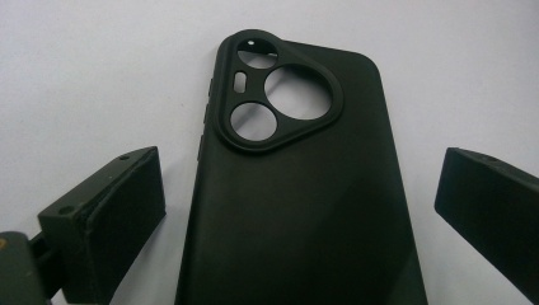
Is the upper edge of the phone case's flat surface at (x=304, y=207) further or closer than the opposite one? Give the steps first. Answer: Normal (right, down, forward): [0.16, -0.45, -0.88]
Result: further
